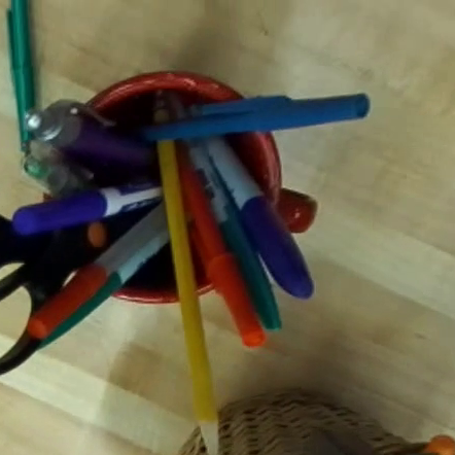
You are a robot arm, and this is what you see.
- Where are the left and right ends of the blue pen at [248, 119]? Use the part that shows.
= [140, 134] and [369, 102]
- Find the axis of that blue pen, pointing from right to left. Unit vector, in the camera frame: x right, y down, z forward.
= [-1.00, 0.07, -0.03]
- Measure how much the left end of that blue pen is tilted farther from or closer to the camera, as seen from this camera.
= 3° closer
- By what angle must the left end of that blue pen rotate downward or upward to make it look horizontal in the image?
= turn it 8° up
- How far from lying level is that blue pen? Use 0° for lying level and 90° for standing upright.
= 8°
